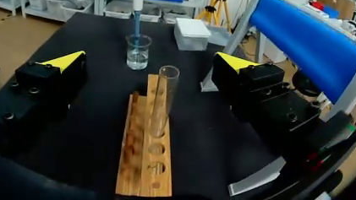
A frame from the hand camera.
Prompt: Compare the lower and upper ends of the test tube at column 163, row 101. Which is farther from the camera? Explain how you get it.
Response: Ends: upper column 170, row 66; lower column 154, row 137
Axis, lower to upper (right, down, forward): [0.17, -0.68, -0.71]
Result: The lower end

